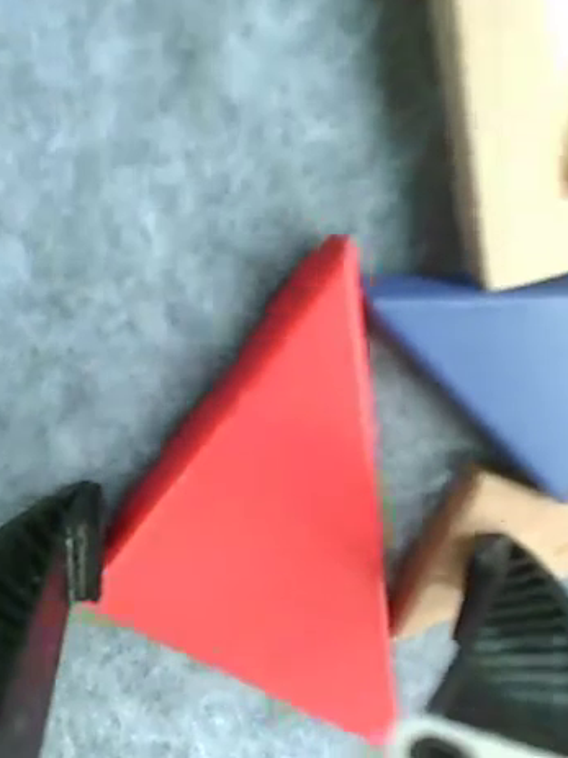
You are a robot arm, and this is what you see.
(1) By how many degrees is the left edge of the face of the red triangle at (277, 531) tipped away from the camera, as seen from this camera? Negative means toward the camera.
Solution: -8
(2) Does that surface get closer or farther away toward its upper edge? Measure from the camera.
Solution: Closer
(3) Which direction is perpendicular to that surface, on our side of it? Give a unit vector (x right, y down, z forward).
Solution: x=0.12, y=0.50, z=-0.85
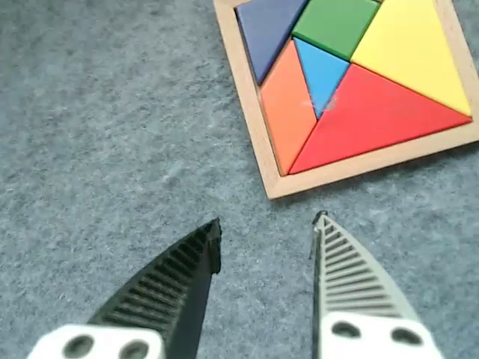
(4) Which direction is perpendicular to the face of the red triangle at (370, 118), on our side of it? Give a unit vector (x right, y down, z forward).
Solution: x=-0.14, y=-0.05, z=-0.99
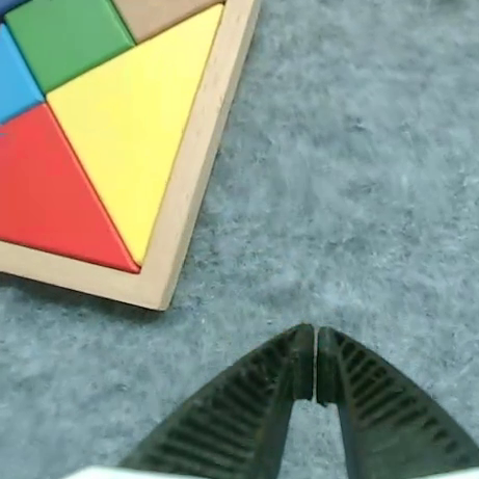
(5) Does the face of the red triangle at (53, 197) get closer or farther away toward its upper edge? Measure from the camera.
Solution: Farther away
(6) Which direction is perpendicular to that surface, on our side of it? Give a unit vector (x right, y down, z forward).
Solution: x=-0.24, y=-0.15, z=-0.96
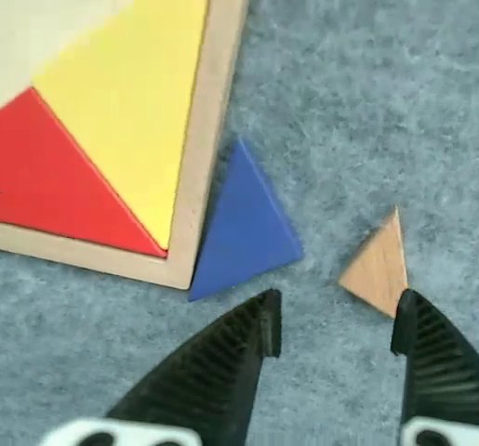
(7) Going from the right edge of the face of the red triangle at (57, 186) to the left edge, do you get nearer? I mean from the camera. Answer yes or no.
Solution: No
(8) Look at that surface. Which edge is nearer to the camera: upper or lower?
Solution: Upper
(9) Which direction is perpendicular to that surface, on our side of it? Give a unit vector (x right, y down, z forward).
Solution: x=-0.19, y=0.37, z=-0.91
